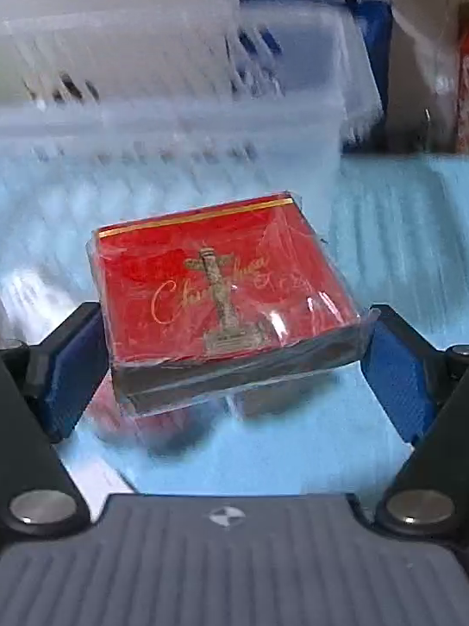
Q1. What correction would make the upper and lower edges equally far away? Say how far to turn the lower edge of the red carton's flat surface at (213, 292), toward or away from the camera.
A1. turn it away from the camera by 44 degrees

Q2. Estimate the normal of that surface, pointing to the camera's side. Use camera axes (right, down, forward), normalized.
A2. (-0.01, -0.67, -0.74)

